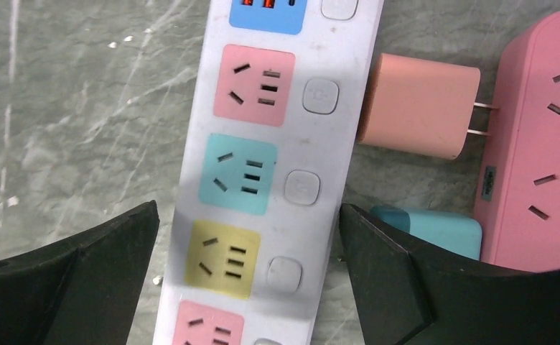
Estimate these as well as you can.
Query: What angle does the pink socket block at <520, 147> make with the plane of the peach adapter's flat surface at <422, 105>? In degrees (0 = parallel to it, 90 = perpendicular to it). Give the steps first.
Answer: Ends: upper <529, 18>; lower <512, 268>
Axis, lower to upper (right, down, forward): x=0.09, y=-1.00, z=0.03
Other normal: x=-0.30, y=0.05, z=-0.95
Result: 6°
